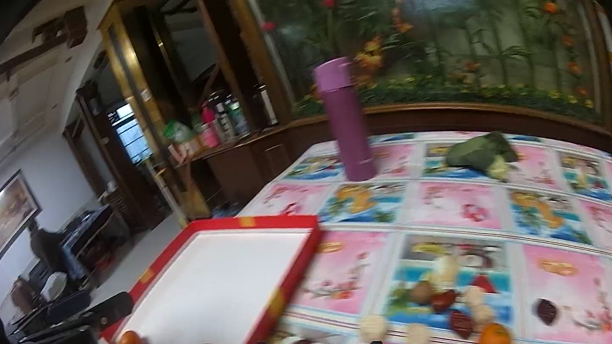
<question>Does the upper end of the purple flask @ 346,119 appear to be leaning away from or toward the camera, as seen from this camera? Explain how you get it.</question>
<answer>Ends: upper 324,61; lower 365,180
Axis, lower to upper (right, down, forward): x=-0.35, y=-0.87, z=-0.33
Result: Toward</answer>
